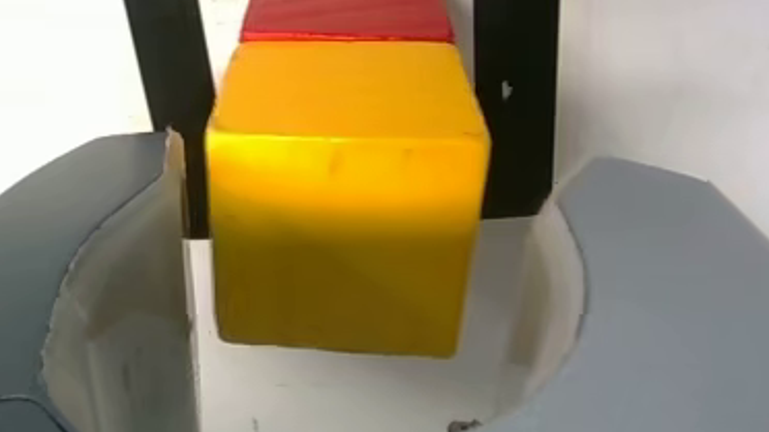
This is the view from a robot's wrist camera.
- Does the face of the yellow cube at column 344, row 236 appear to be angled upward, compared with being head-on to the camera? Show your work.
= Normal (right, down, forward): (0.01, 0.36, -0.93)
Result: No.
